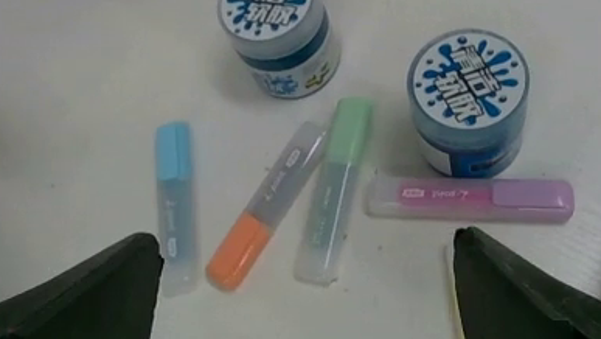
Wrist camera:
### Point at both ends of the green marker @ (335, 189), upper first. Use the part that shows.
(357, 97) and (312, 282)

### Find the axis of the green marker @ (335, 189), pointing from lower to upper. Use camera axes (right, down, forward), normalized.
(0.24, -0.95, 0.19)

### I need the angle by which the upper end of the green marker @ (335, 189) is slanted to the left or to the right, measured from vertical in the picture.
13° to the right

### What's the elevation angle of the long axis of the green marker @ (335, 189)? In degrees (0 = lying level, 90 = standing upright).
7°

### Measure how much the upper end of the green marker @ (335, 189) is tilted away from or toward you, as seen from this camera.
10° away from me

